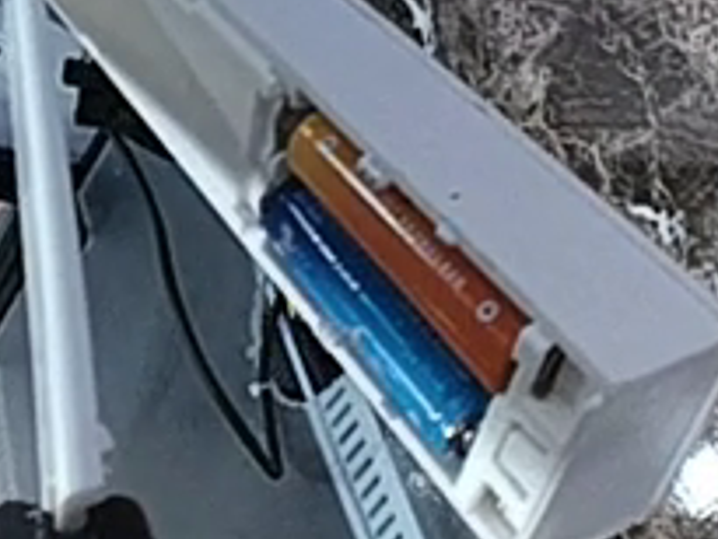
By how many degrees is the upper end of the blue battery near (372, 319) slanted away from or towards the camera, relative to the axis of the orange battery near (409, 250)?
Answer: away by 2°
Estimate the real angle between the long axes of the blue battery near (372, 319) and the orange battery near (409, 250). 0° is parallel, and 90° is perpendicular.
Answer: 3°
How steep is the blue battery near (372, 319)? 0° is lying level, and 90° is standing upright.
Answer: 7°
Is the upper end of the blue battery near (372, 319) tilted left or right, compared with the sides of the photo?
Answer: left
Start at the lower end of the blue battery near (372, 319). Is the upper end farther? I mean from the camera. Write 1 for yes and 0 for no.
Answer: 1
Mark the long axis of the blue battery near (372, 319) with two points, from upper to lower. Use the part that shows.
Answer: (272, 195) and (472, 443)
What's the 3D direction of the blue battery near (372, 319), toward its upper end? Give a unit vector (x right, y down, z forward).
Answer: x=-0.51, y=-0.61, z=0.61
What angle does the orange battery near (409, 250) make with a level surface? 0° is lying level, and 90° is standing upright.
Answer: 10°
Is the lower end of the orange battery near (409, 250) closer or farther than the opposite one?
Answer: closer
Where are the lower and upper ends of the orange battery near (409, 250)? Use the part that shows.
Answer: (525, 369) and (293, 132)
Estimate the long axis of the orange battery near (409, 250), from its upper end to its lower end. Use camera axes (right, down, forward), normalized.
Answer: x=0.54, y=0.60, z=-0.59
